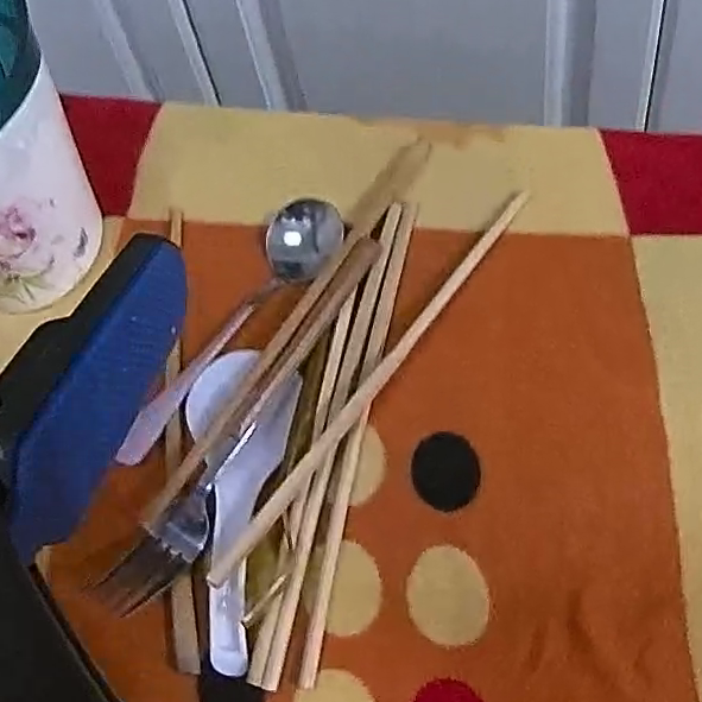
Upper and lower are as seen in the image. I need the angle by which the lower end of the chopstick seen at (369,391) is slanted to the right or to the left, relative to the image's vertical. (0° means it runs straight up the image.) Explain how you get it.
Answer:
Ends: lower (210,582); upper (522,190)
Result: 39° left.
